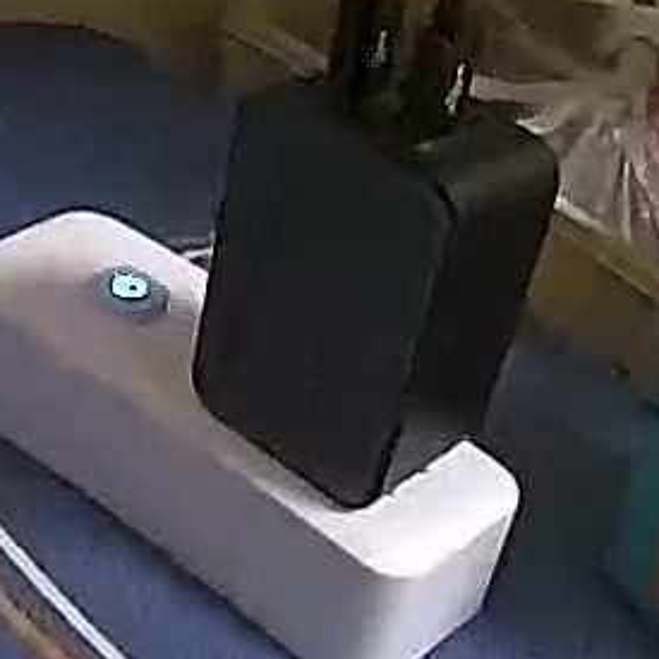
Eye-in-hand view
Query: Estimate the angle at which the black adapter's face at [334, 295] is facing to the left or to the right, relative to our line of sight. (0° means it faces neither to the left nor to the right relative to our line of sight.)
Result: Left by 33 deg
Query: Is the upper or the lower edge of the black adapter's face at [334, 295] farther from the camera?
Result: Lower
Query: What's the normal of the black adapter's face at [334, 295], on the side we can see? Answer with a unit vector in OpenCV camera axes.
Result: (-0.52, 0.37, -0.77)
